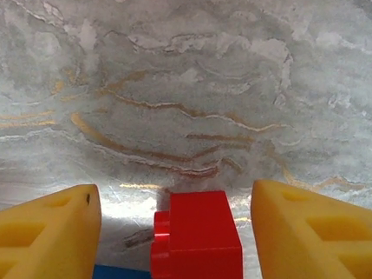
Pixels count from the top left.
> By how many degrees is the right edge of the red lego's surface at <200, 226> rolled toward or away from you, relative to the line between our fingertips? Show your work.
Normal (right, down, forward): x=-0.06, y=-0.94, z=-0.33
Line between the fingertips: x=1.00, y=-0.02, z=0.03
Result: toward me by 3 deg
